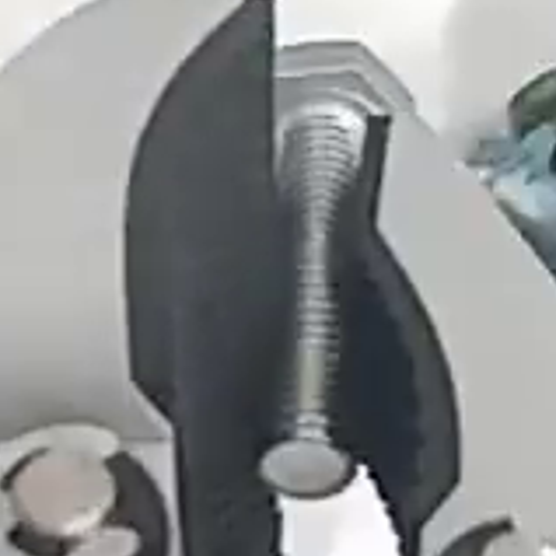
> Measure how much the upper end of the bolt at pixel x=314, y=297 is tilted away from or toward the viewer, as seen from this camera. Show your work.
Ends: upper x=321, y=98; lower x=307, y=499
Axis, lower to upper (right, down, forward): [0.04, -0.99, 0.10]
Result: away from the viewer by 5°
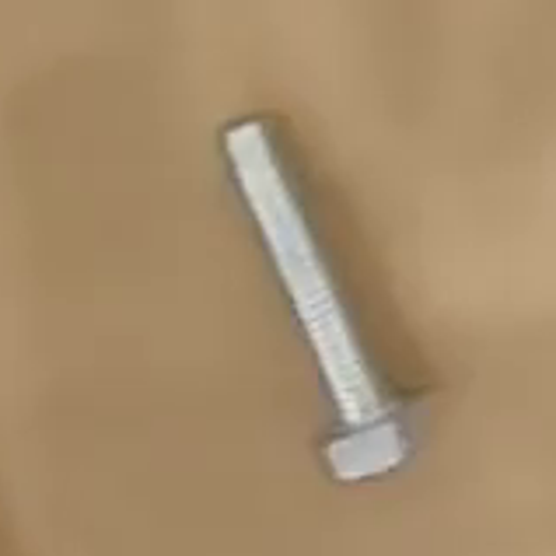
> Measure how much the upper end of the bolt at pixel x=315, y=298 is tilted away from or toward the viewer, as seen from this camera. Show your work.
Ends: upper x=239, y=120; lower x=389, y=472
Axis, lower to upper (right, down, forward): [-0.38, -0.92, -0.09]
Result: toward the viewer by 6°
